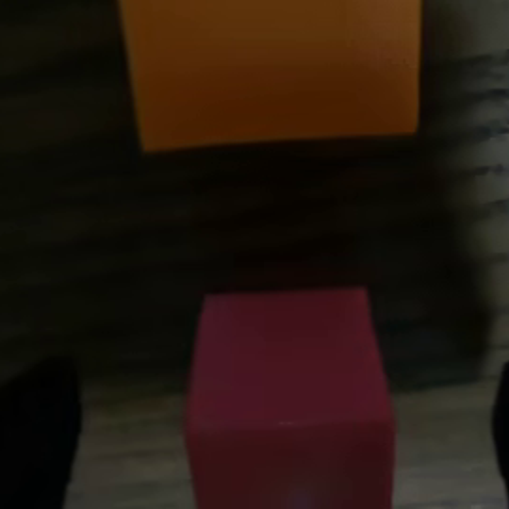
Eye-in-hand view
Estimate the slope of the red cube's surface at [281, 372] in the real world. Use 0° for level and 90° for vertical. 87°
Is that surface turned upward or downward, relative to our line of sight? Up
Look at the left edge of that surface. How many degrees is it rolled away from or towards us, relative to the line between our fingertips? 4° away
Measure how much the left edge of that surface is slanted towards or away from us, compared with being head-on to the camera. 6° away
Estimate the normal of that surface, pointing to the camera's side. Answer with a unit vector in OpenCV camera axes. x=-0.09, y=-0.87, z=-0.49
